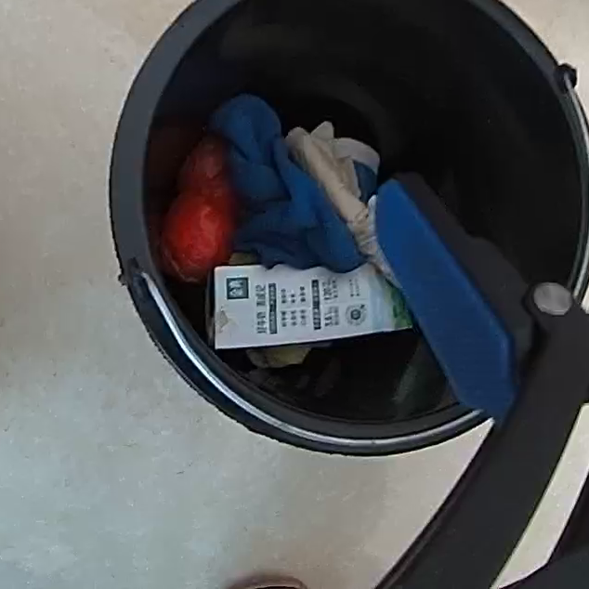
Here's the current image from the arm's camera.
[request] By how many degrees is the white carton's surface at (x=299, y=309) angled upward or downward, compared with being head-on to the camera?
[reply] 1 deg down
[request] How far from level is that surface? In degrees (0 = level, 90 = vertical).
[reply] 5 deg
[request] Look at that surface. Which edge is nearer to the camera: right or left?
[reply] Left
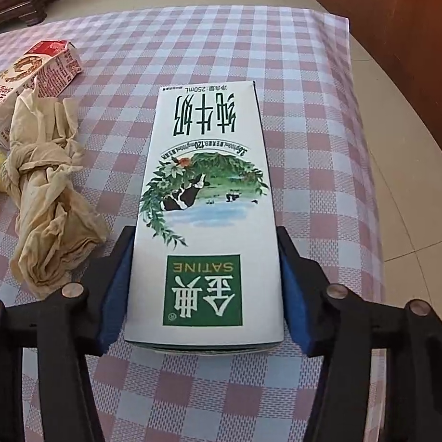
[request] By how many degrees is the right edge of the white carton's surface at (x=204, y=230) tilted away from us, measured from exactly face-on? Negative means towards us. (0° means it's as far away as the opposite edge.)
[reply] -6
